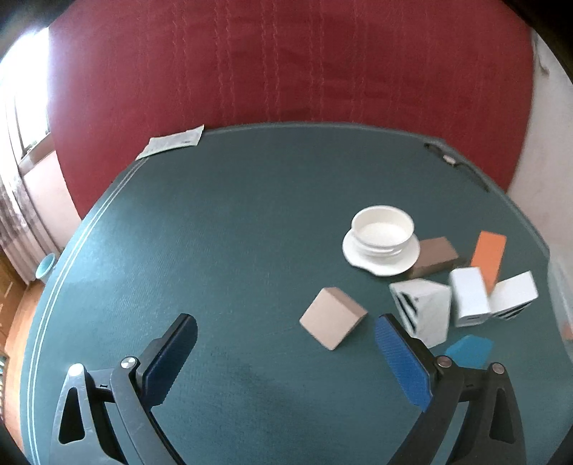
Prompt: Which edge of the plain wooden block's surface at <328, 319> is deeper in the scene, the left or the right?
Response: the left edge

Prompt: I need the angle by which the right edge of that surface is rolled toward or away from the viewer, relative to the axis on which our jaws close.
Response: 33° toward the viewer

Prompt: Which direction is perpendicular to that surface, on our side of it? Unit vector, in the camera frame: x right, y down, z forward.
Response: [-0.54, -0.17, -0.82]

